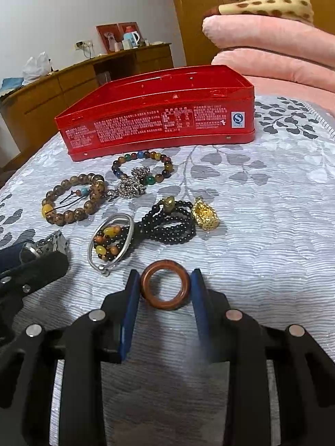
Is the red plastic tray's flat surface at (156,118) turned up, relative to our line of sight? No.
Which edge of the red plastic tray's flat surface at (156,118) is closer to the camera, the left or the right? Right.
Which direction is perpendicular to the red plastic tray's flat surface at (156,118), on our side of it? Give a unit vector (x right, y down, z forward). (-0.10, 0.74, -0.66)
